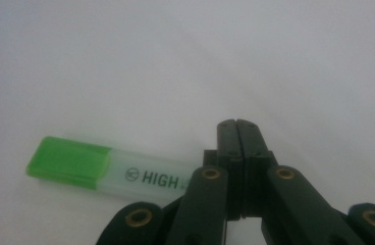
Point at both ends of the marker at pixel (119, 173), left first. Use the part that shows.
(32, 155) and (190, 187)

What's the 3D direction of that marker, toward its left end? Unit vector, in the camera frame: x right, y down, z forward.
x=-0.97, y=-0.20, z=0.12

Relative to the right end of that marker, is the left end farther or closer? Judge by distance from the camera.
farther

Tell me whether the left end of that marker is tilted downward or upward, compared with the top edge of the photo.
upward

